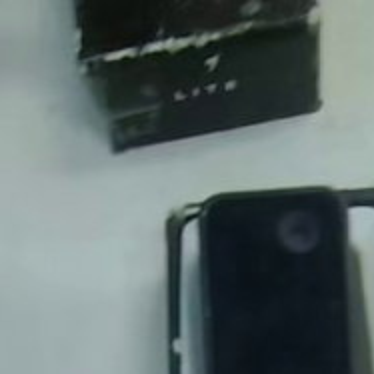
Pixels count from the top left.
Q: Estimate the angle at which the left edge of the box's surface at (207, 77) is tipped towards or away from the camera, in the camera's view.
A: Towards by 7°
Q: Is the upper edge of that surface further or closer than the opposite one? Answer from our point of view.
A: Closer
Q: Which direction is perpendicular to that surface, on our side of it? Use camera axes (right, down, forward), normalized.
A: x=0.08, y=0.75, z=-0.66
